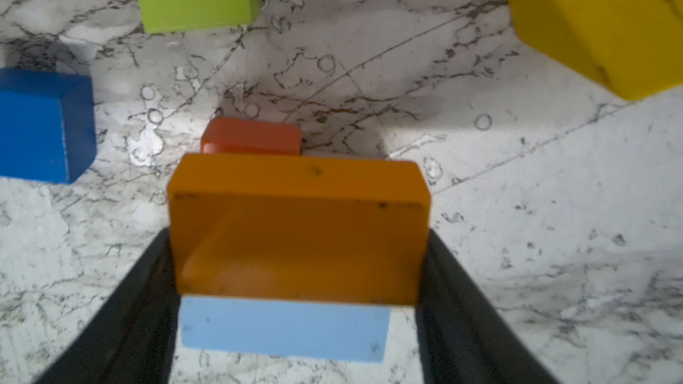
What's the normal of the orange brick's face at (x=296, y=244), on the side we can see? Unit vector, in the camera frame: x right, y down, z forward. x=0.06, y=0.57, z=-0.82
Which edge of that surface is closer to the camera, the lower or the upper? upper
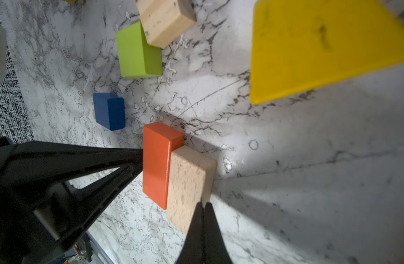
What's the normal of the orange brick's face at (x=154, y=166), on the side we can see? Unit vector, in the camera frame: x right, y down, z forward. x=-0.59, y=0.22, z=-0.78
